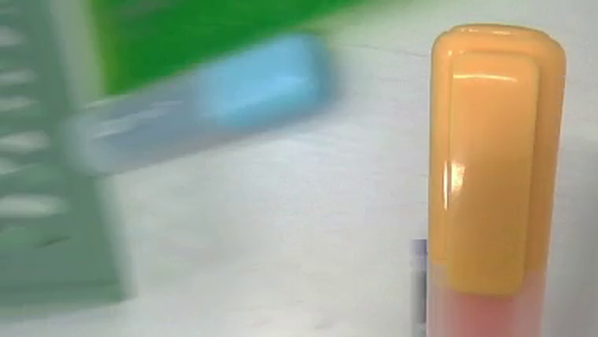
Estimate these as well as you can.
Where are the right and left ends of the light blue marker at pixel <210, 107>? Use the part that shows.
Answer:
<332, 63> and <75, 154>
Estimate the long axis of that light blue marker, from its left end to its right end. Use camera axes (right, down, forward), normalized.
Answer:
[0.79, -0.26, -0.55]
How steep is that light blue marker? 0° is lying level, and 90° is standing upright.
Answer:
1 deg.
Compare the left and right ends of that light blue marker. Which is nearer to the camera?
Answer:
Right.
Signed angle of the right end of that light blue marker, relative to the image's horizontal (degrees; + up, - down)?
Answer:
20
